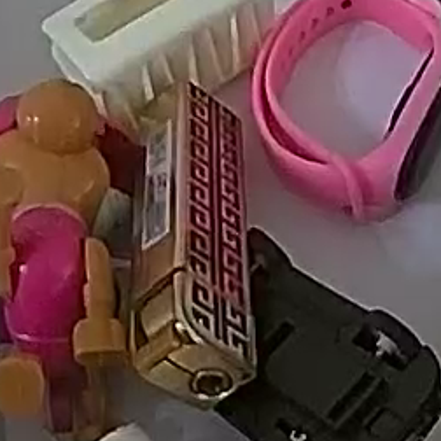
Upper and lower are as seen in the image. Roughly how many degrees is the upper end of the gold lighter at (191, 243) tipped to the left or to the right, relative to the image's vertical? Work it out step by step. Ends: upper (193, 81); lower (192, 405)
Result: 0 deg
